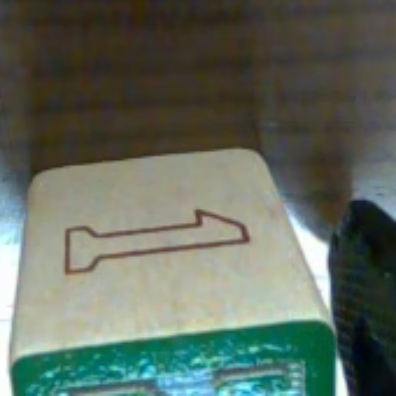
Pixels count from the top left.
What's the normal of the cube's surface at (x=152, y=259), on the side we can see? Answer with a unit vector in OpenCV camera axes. (-0.05, -0.82, -0.57)
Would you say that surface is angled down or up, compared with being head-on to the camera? up
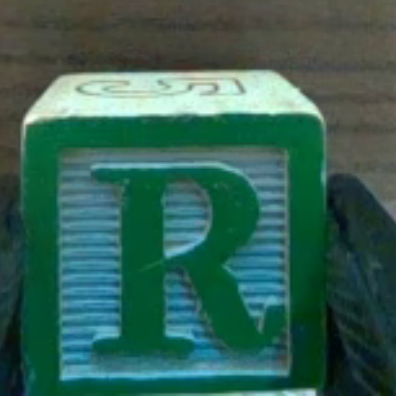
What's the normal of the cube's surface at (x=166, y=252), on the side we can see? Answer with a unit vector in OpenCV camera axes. (0.06, 0.21, -0.98)
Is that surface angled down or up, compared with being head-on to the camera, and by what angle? down by 16°
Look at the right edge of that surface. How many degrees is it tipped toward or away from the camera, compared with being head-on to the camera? away by 2°
